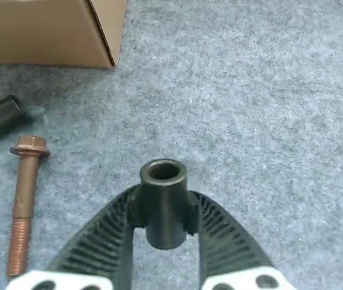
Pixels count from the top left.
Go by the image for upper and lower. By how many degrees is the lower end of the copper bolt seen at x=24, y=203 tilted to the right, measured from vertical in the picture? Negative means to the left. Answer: -7
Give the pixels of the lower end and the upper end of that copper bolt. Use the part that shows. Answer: x=15, y=276 and x=33, y=136
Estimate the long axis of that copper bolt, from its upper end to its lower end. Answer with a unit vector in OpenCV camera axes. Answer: x=0.01, y=0.96, z=-0.26
